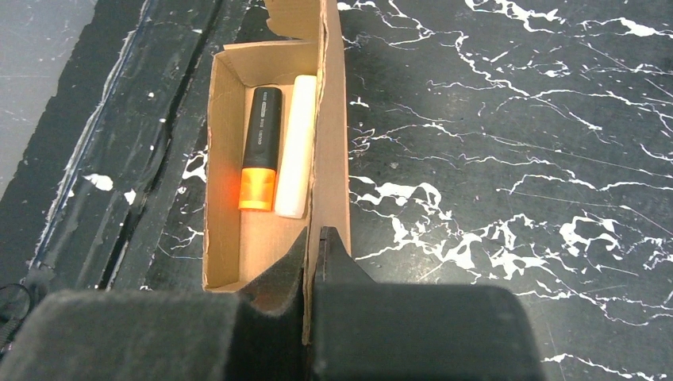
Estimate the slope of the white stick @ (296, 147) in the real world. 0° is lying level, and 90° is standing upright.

8 degrees

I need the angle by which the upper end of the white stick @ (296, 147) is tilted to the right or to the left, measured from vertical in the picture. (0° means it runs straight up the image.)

To the right by 8 degrees

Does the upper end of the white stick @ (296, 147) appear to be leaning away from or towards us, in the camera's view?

Away from us

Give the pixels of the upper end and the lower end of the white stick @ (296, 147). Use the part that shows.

(306, 74) and (287, 217)

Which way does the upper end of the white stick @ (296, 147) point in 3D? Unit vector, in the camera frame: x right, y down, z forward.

[0.12, -0.99, 0.08]

